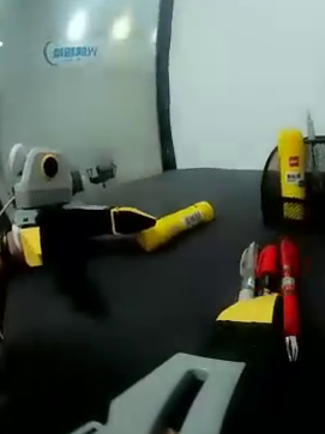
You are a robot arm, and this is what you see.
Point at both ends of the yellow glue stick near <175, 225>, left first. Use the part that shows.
<139, 244> and <211, 206>

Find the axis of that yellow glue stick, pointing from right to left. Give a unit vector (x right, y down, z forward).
[-0.79, 0.37, -0.48]

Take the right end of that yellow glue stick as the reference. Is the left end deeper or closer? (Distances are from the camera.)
closer

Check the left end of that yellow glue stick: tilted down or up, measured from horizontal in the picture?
down

